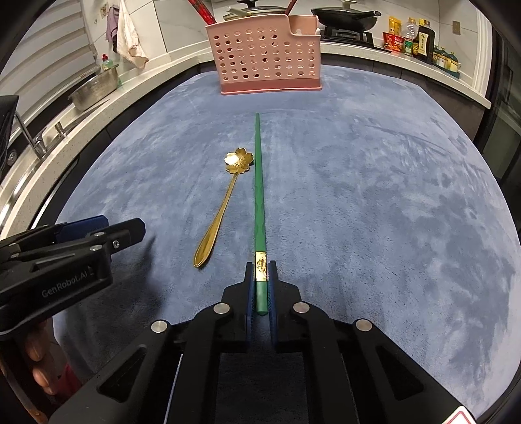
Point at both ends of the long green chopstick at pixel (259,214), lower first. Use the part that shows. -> (262,315) and (257,113)
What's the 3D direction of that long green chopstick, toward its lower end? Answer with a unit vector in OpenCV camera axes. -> (0.02, 0.79, -0.61)
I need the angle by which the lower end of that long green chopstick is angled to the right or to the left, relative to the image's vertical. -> to the right by 1°
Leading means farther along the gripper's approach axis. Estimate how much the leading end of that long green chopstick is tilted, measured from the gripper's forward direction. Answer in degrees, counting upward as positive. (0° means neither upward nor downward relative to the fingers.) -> 40
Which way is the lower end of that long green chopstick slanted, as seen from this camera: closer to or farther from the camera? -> closer to the camera
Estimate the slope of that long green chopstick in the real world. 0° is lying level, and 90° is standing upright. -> 1°
